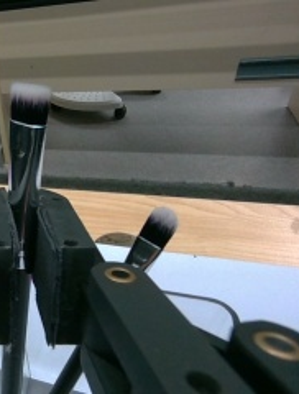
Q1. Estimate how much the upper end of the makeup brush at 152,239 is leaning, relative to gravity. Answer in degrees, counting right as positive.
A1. 22

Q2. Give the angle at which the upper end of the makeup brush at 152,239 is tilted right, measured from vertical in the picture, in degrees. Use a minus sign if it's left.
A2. 33

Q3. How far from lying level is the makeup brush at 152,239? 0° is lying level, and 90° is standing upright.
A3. 60 deg

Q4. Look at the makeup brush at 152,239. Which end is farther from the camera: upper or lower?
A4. The lower end

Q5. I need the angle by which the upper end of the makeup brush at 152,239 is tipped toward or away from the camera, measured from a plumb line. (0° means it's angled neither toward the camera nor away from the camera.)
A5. 22 deg away from the camera

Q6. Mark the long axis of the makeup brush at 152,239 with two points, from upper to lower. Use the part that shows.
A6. 171,209 and 134,267

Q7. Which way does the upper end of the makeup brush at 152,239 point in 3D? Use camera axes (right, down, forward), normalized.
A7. x=0.47, y=-0.85, z=-0.24

